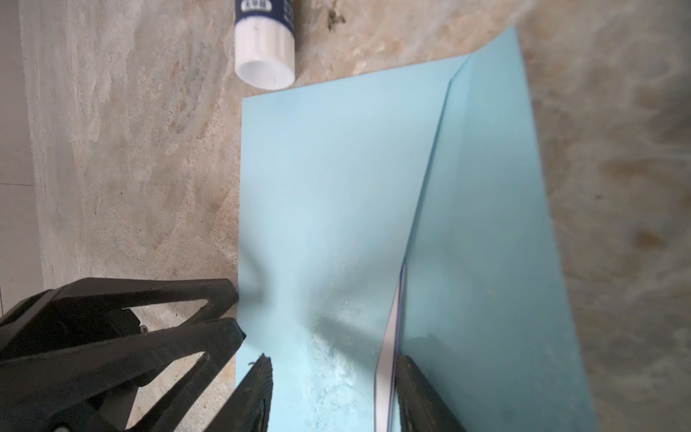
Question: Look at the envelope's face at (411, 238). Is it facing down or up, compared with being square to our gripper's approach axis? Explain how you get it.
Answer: Normal (right, down, forward): x=-0.47, y=0.02, z=-0.88
Fingers: x=-0.06, y=-0.39, z=0.92
Result: Up

